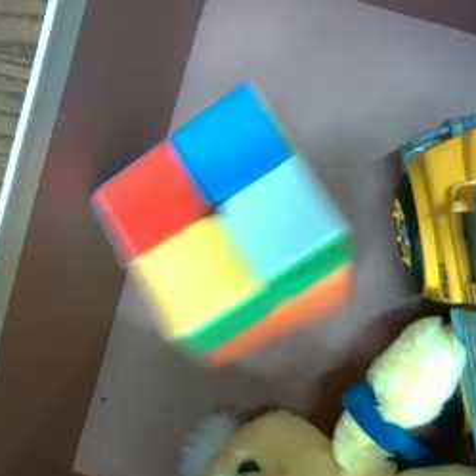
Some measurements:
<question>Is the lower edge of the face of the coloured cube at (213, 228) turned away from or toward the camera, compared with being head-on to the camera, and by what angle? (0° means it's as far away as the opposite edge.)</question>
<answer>Toward by 10°</answer>
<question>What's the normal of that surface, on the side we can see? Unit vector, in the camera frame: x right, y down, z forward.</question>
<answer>x=-0.08, y=-0.15, z=-0.99</answer>
